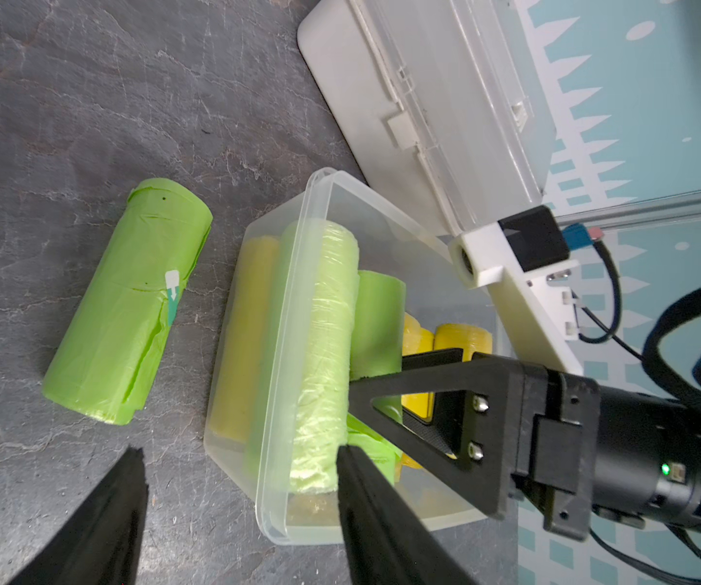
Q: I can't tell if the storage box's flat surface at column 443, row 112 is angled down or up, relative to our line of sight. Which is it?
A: down
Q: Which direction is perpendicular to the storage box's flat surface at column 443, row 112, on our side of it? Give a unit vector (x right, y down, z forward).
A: [-0.24, 0.65, -0.72]
